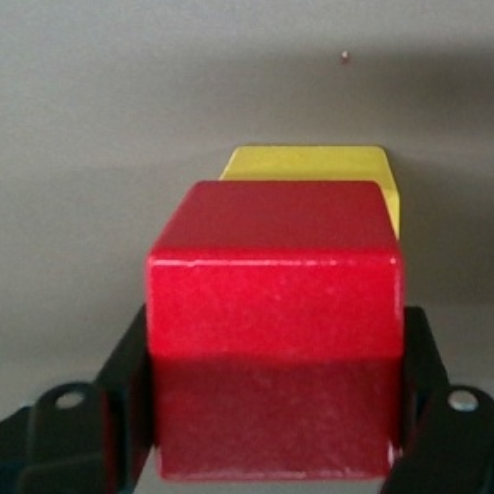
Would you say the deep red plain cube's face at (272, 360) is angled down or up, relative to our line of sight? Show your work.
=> Normal (right, down, forward): (-0.09, 0.32, -0.94)
Result: down
